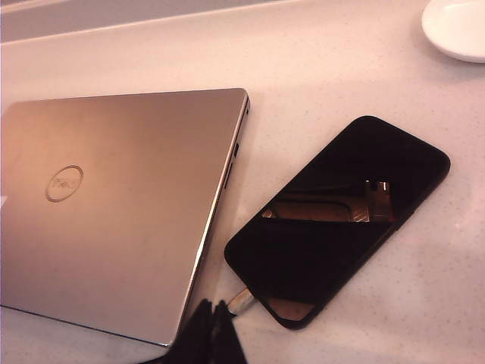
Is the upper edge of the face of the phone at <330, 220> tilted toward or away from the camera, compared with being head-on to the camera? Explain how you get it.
Normal (right, down, forward): [-0.31, -0.50, -0.81]
Result: away from the camera
